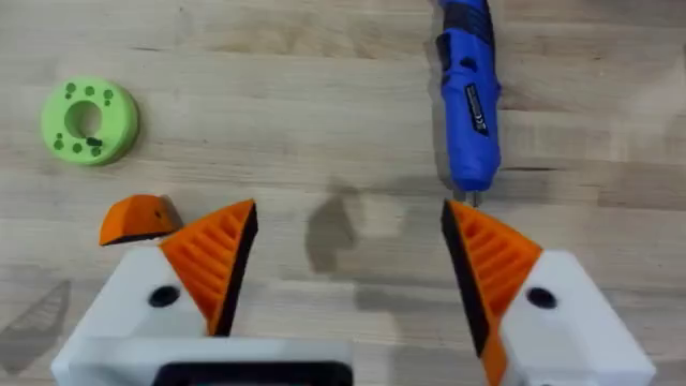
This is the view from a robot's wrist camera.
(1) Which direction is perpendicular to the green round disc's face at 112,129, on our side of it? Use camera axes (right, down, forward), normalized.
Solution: (-0.04, -0.04, -1.00)
